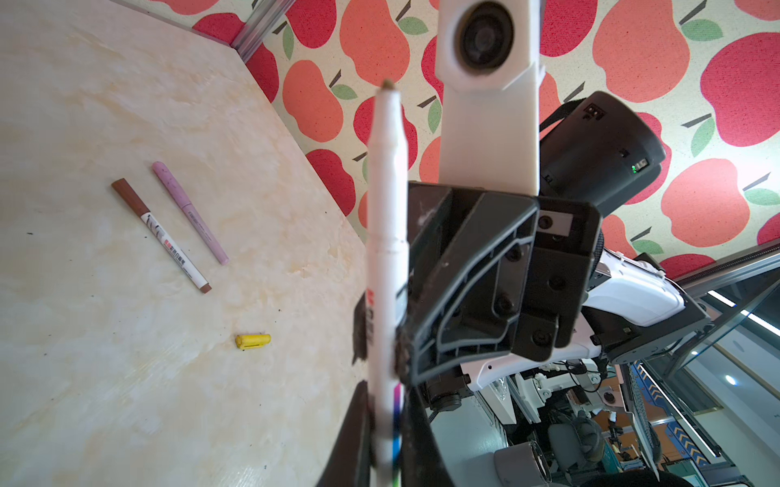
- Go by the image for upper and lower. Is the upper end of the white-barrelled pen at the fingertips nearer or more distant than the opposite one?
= nearer
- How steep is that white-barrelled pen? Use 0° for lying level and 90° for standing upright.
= 36 degrees
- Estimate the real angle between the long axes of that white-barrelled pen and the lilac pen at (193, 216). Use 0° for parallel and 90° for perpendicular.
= 34 degrees
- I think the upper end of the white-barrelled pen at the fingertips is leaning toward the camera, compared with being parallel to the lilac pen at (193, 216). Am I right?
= yes
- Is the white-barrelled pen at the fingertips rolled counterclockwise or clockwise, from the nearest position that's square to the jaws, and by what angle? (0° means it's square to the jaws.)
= 0 degrees
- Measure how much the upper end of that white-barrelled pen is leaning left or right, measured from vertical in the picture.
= 0 degrees
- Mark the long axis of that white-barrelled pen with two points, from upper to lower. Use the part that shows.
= (386, 80) and (383, 486)
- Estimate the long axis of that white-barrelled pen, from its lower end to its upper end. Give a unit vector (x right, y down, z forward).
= [0.01, -0.93, -0.36]
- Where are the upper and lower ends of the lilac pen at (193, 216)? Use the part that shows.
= (155, 162) and (226, 263)
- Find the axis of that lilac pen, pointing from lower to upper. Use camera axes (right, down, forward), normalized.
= [-0.53, -0.83, -0.17]
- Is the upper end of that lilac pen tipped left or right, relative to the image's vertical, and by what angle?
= left by 35 degrees
